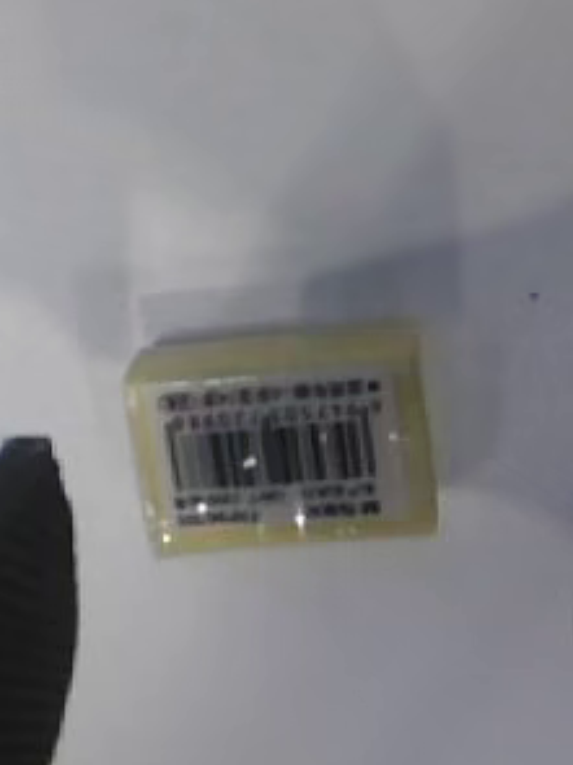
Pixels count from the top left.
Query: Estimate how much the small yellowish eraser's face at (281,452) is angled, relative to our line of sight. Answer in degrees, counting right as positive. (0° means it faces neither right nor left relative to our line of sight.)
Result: -10
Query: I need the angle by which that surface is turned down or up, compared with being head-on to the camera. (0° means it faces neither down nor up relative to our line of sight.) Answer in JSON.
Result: {"direction": "down", "degrees": 24}
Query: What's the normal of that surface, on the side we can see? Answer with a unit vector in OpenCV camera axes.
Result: x=-0.15, y=0.35, z=-0.92
